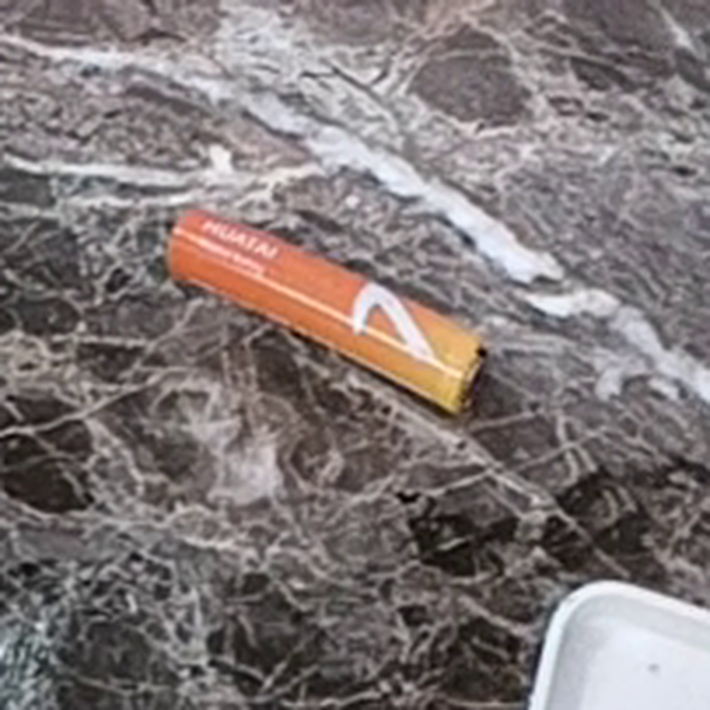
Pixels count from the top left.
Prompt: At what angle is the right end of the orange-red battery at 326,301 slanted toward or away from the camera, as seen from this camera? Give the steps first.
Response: Ends: right 477,376; left 172,236
Axis, left to right (right, down, forward): (0.87, 0.40, -0.28)
Result: 19° toward

